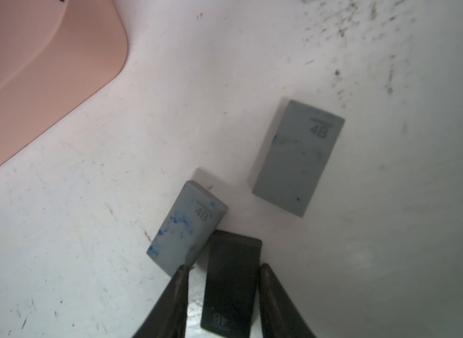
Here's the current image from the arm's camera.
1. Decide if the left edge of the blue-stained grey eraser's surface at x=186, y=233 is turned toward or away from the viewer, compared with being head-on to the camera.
Away from the viewer.
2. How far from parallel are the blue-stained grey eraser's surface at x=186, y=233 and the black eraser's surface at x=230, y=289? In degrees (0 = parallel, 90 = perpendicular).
0°.
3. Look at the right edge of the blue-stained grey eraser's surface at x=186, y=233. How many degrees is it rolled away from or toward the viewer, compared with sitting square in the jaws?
Toward the viewer by 13°.
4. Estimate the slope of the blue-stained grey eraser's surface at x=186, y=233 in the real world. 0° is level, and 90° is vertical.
1°.
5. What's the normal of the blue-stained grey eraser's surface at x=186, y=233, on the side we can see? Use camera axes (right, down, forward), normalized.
(-0.18, -0.02, -0.98)
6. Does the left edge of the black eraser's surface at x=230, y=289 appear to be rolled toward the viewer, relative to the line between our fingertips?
No.
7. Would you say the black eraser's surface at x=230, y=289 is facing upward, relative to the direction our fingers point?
Yes.
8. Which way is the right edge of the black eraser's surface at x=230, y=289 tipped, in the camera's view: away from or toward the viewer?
Toward the viewer.
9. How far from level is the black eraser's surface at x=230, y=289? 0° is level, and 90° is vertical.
1°.
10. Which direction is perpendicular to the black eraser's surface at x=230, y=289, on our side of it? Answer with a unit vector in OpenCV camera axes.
(-0.17, -0.01, -0.98)
